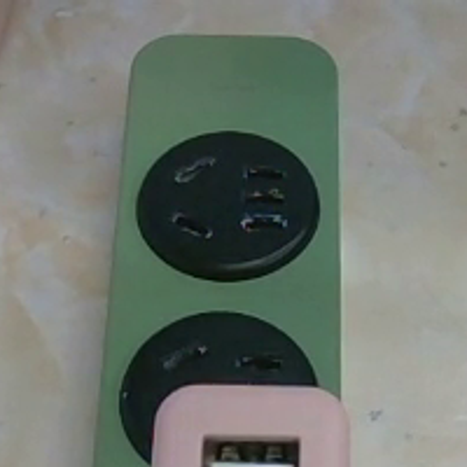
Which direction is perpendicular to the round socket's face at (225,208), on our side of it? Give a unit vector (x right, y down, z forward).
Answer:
x=-0.02, y=-0.67, z=-0.74
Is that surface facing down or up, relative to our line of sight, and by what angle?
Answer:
Up by 43 degrees.
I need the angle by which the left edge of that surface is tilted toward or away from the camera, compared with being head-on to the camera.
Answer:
Away from the camera by 2 degrees.
